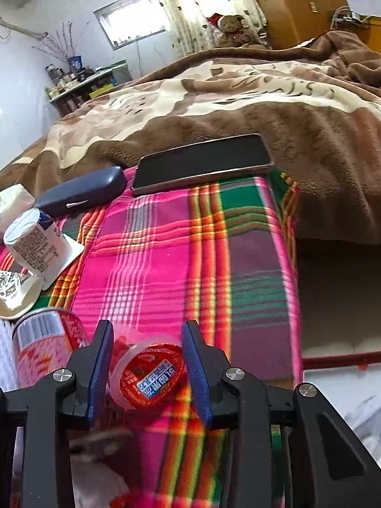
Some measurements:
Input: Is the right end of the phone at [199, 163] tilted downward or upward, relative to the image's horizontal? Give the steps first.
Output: Ends: right [270, 150]; left [129, 182]
Result: Upward
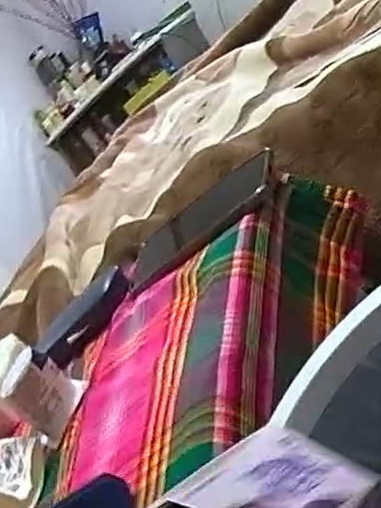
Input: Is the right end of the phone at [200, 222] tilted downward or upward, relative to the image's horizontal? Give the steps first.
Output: Ends: right [277, 164]; left [127, 284]
Result: Upward
